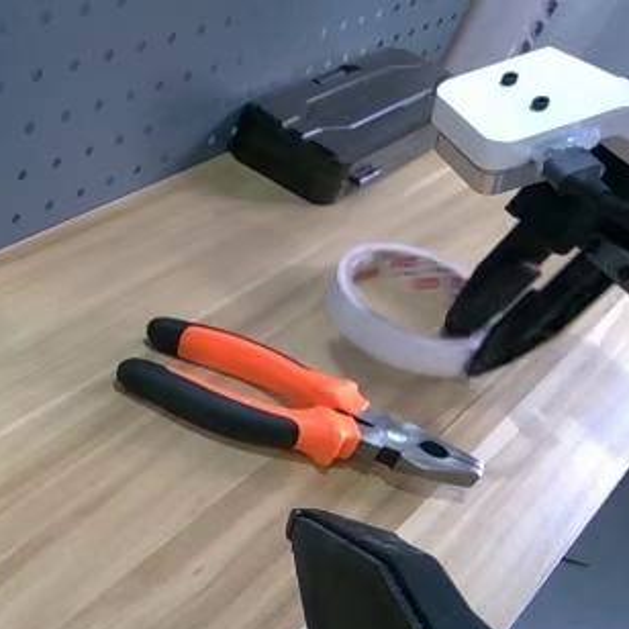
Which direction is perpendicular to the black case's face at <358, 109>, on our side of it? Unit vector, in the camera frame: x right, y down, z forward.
x=0.41, y=-0.74, z=-0.54
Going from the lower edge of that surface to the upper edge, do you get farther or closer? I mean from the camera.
Farther.
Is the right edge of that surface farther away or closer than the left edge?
Farther away.
